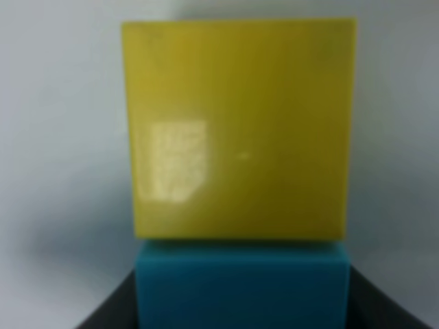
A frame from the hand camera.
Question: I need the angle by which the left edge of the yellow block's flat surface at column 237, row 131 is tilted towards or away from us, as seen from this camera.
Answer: Away by 2°.

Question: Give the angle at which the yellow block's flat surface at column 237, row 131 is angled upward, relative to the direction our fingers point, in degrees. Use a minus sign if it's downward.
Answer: 9

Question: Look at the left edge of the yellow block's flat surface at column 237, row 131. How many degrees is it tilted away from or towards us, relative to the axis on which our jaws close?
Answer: Away by 5°.

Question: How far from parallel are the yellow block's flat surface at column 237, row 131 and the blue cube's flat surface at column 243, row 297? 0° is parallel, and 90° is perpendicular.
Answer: 6°.

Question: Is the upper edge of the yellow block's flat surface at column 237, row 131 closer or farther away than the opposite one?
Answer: Closer.

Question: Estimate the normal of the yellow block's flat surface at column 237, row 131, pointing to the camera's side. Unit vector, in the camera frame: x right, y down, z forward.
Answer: x=-0.08, y=0.23, z=-0.97

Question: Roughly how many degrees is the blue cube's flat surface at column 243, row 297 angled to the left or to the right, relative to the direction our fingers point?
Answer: Left by 3°.

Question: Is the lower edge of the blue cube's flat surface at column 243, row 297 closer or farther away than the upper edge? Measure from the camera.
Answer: Farther away.

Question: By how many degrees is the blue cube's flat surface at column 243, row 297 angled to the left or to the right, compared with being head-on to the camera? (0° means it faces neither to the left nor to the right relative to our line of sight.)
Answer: 0°.

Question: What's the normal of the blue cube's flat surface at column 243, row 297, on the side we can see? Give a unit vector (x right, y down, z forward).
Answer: x=-0.05, y=0.13, z=-0.99

